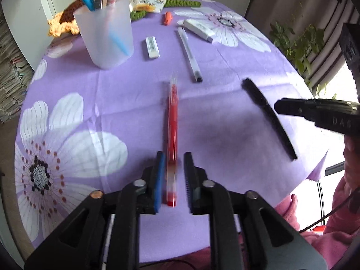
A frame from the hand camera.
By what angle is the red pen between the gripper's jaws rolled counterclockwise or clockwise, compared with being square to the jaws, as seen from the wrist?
Clockwise by 1°

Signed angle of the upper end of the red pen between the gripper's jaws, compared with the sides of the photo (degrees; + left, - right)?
-2

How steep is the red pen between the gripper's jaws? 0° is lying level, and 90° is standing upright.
2°

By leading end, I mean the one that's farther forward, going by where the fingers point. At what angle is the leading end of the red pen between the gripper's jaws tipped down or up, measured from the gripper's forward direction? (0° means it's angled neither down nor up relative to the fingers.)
Up by 51°

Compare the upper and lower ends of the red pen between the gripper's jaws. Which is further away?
Upper

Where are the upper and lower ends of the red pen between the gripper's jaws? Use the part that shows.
column 174, row 77 and column 170, row 207

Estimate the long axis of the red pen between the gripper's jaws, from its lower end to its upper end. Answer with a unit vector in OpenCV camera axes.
[0.01, -0.95, 0.31]

